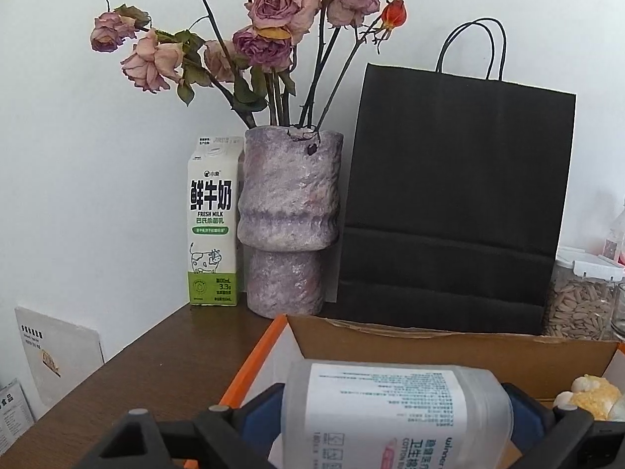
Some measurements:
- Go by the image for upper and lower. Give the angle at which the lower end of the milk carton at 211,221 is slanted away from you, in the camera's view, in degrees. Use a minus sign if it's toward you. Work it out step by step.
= Ends: lower 214,307; upper 215,135
Axis, upper to lower (right, down, forward): (-0.04, 0.99, 0.15)
Result: 7
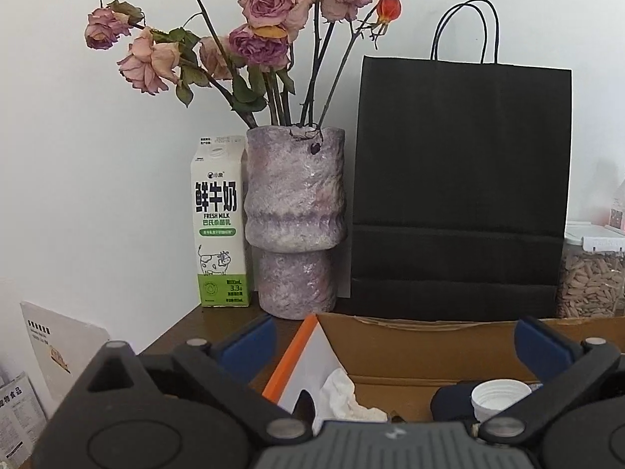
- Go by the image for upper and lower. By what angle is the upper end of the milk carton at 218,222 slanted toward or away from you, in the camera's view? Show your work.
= Ends: upper 218,136; lower 225,307
Axis, lower to upper (right, down, forward): (0.00, -0.98, -0.19)
Result: 9° toward
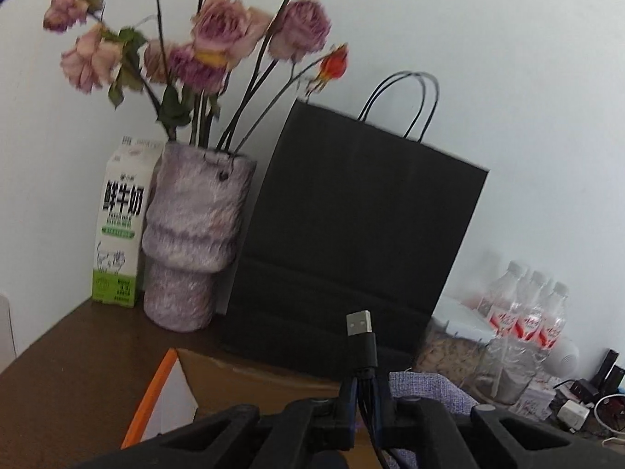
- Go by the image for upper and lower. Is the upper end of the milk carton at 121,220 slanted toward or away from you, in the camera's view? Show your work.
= Ends: upper 140,138; lower 112,305
Axis, lower to upper (right, down, forward): (0.30, -0.94, -0.15)
Result: Toward
